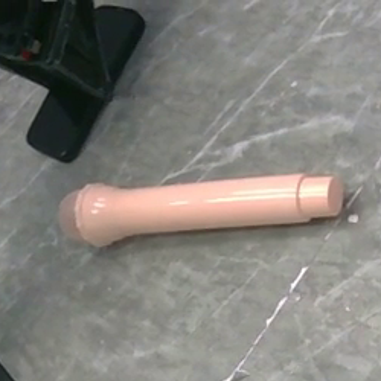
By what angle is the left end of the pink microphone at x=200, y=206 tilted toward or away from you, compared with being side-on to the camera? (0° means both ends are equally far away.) 35° away from me.
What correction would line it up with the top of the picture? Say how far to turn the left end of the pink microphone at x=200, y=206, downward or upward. Turn it 6° upward.
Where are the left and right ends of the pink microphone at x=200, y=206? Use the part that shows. x=59, y=222 and x=343, y=191
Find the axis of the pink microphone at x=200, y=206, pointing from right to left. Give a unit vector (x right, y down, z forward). x=-0.83, y=0.10, z=0.55
